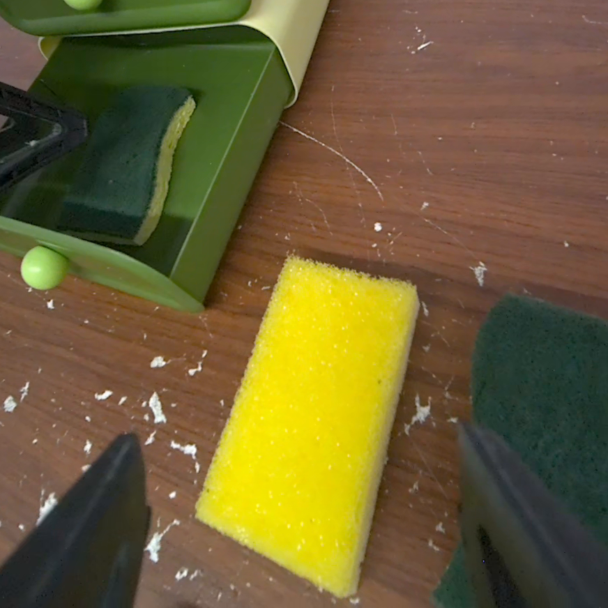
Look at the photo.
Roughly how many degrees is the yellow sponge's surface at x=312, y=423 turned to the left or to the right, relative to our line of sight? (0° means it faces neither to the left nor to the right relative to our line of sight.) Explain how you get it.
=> Normal (right, down, forward): x=-0.23, y=-0.37, z=-0.90
Result: 13° left
